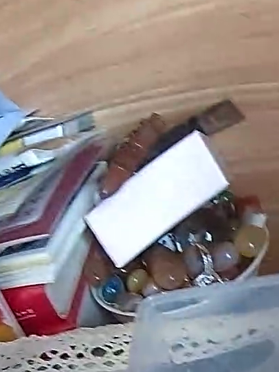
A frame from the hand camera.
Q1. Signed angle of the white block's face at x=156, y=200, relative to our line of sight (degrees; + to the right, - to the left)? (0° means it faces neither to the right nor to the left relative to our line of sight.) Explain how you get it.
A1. Normal (right, down, forward): [-0.15, 0.17, -0.97]
Result: -6

